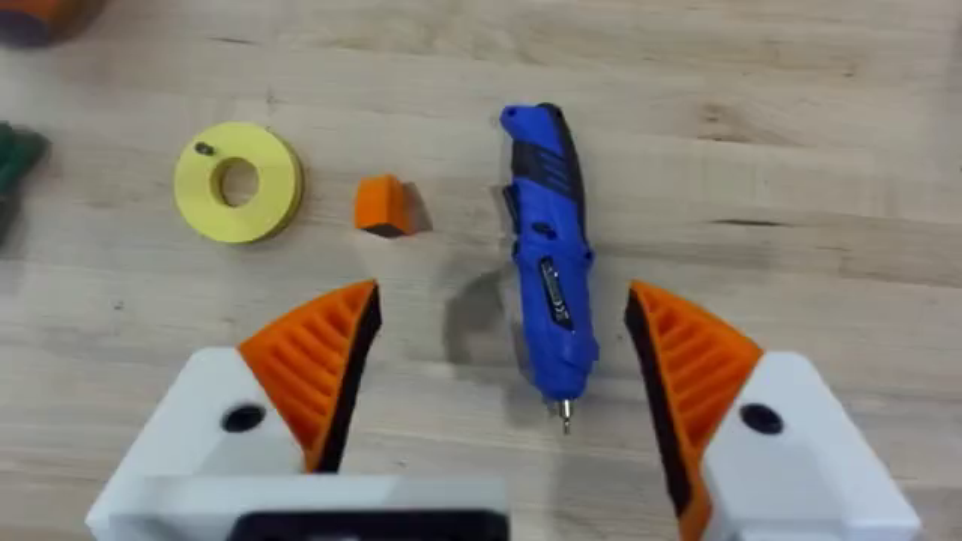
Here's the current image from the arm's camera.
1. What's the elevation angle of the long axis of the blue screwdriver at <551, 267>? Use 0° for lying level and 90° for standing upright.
2°
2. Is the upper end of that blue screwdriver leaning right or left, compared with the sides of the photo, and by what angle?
4° left
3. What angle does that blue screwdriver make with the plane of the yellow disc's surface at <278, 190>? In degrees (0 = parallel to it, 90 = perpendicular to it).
2°
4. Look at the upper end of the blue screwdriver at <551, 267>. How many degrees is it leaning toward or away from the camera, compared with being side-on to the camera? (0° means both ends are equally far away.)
3° away
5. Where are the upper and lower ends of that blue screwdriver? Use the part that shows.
<538, 102> and <564, 433>
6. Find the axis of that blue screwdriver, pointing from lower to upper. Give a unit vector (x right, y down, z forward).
[-0.07, -1.00, 0.05]
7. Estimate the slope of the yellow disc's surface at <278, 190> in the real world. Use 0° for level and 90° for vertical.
0°
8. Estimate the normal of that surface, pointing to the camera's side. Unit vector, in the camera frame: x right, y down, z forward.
[-0.04, -0.01, -1.00]
